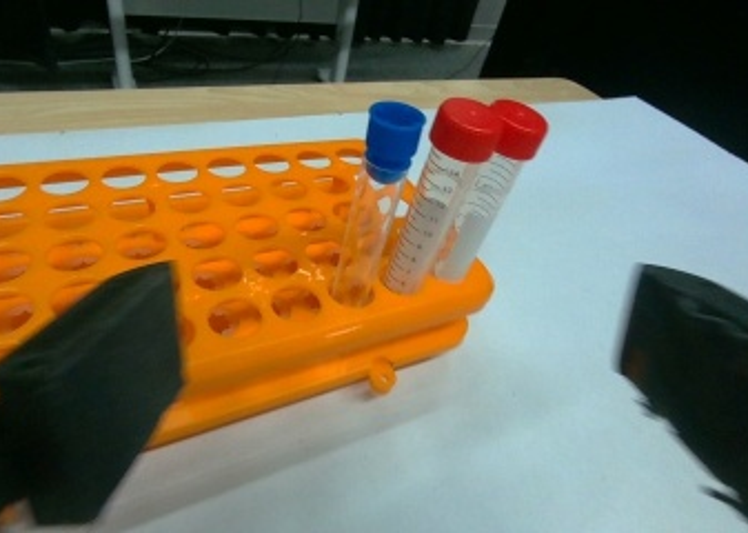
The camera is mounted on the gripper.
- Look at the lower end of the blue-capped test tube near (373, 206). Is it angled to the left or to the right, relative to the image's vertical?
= to the left
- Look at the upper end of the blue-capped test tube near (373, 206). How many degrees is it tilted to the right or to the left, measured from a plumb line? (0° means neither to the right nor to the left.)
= to the left by 1 degree
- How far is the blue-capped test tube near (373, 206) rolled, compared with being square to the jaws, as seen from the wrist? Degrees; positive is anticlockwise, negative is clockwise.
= -11
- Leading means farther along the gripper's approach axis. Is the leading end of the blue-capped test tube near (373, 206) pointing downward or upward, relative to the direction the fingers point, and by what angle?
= downward by 60 degrees
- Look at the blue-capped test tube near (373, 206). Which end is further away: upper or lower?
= the lower end
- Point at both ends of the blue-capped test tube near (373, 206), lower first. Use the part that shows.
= (348, 305) and (400, 103)
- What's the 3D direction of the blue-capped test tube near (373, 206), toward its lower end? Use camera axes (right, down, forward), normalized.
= x=-0.19, y=0.66, z=0.72
